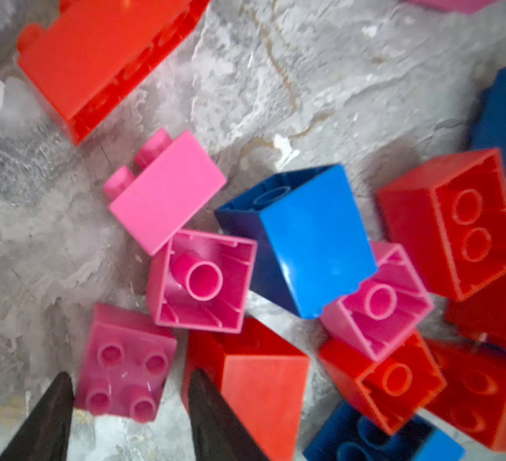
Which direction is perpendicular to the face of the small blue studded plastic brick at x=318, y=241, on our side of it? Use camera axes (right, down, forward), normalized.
x=0.53, y=0.10, z=-0.84
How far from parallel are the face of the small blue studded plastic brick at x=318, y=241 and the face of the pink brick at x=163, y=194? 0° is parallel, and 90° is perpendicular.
1 degree
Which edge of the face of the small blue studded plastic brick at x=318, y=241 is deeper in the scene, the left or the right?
Right
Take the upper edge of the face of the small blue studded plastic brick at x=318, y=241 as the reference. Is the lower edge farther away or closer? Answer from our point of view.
Farther away
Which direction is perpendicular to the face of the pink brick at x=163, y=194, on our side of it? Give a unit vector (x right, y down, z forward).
x=0.52, y=0.09, z=-0.85
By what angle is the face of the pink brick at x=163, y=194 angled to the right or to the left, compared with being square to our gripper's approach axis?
6 degrees right
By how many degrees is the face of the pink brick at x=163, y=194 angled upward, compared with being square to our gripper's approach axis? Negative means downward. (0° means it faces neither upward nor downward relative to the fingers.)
20
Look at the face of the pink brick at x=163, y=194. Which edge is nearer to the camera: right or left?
Left
